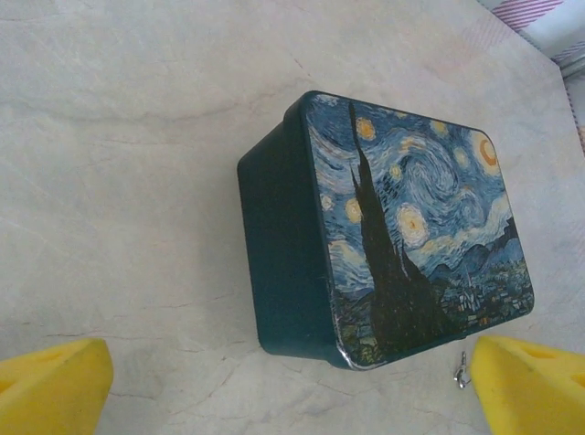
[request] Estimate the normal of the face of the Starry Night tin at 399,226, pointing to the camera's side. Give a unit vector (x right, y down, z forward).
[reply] x=0.54, y=-0.25, z=-0.80
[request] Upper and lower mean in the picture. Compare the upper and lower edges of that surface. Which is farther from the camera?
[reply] upper
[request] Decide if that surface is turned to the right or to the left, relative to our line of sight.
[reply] right
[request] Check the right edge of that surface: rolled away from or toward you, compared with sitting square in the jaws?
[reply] away
